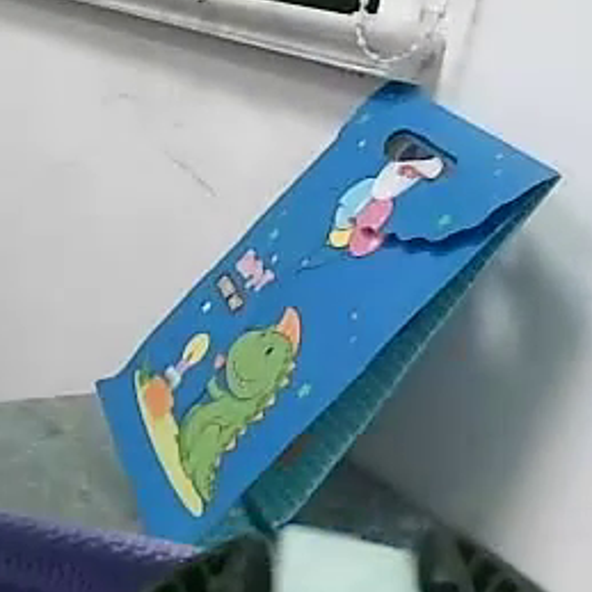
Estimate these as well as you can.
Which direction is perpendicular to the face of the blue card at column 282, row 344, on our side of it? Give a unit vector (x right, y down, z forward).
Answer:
x=-0.65, y=-0.47, z=-0.60
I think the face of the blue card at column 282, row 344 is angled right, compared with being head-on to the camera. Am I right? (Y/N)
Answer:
N
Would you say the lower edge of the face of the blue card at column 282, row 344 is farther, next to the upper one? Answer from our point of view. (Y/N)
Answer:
N
